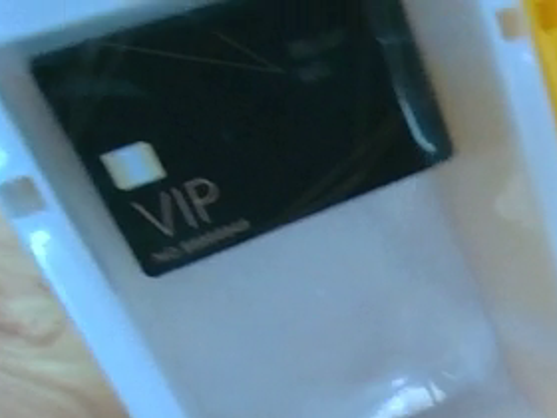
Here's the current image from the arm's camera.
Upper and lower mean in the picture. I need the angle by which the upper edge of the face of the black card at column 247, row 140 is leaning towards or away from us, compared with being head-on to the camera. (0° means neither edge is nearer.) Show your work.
Normal (right, down, forward): (0.16, 0.11, -0.98)
Result: towards by 3 degrees
